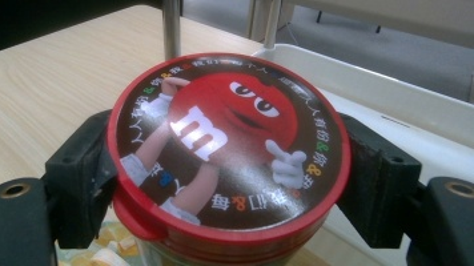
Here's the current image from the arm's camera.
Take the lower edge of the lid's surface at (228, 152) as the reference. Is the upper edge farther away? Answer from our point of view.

yes

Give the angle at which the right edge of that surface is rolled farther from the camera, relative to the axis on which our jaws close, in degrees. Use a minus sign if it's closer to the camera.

2

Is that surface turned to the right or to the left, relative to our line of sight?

right

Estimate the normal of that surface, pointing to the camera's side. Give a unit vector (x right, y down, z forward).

(0.16, -0.61, -0.78)

